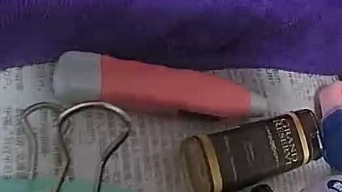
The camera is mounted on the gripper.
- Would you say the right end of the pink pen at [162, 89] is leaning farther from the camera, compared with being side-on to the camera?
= Yes
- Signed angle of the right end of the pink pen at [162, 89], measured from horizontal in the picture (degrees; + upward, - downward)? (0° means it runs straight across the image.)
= -9
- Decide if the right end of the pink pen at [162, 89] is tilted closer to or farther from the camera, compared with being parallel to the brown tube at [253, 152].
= Closer
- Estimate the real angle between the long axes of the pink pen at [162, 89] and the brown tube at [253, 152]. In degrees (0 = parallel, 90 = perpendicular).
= 19°
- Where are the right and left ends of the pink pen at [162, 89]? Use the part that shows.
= [269, 107] and [54, 72]
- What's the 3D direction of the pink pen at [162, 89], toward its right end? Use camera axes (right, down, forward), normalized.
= x=0.88, y=0.13, z=0.45
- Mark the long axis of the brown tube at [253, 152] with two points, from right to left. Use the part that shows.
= [318, 124] and [187, 176]
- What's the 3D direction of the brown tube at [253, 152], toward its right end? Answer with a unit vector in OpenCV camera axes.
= x=0.79, y=-0.15, z=0.60
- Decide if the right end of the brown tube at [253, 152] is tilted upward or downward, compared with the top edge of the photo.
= Up
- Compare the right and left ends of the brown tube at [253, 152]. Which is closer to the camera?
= Left
